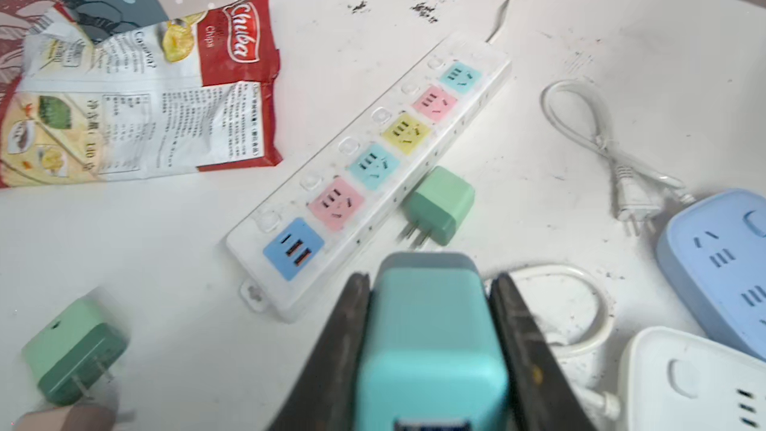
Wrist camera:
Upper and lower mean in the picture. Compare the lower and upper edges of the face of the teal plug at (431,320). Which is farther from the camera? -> Upper
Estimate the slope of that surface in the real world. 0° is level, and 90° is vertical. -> 43°
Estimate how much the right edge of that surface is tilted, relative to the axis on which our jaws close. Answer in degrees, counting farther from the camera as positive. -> 2
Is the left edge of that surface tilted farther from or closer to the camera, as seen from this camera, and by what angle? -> 3° closer
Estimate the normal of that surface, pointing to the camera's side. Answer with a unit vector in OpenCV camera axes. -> (0.01, -0.94, -0.33)
